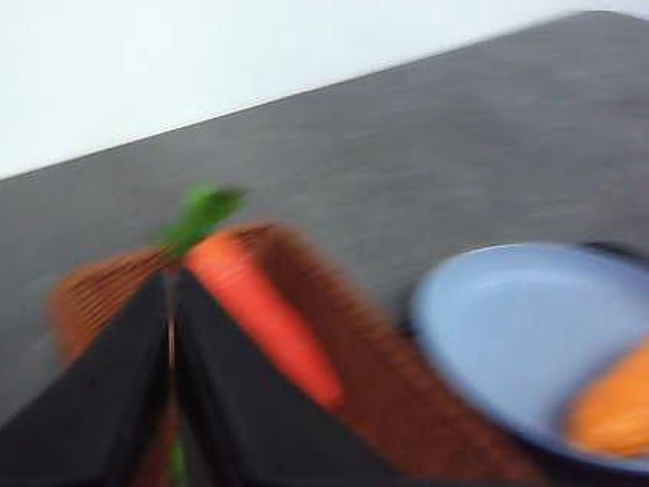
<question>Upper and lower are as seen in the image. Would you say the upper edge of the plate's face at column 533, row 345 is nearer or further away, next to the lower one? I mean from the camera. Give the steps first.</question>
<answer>Normal (right, down, forward): x=0.05, y=-0.80, z=-0.60
Result: Further away</answer>
